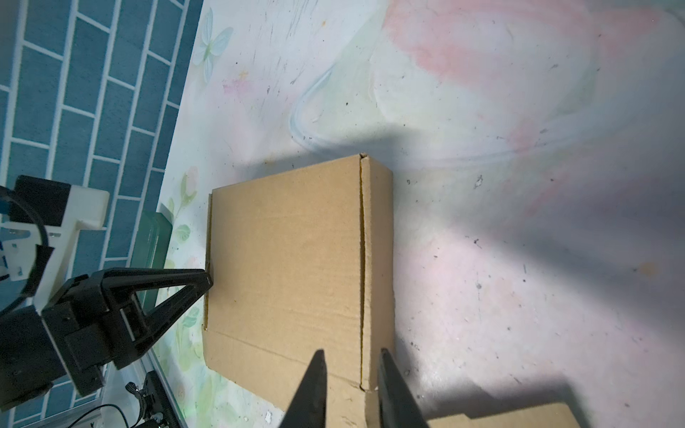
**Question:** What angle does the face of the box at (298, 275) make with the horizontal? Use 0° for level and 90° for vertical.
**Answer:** 1°.

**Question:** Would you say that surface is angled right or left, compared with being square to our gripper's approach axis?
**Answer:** Left.

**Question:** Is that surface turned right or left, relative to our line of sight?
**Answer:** Left.

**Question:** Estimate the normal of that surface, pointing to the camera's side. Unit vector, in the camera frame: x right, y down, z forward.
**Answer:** (-0.59, -0.09, -0.81)

